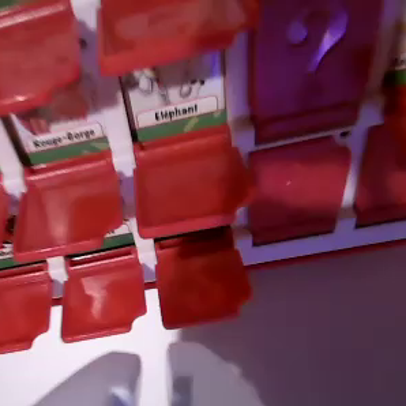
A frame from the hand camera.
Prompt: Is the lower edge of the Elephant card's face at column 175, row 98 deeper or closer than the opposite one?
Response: deeper

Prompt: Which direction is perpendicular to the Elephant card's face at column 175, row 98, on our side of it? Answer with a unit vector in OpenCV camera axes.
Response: (0.15, 0.67, -0.73)

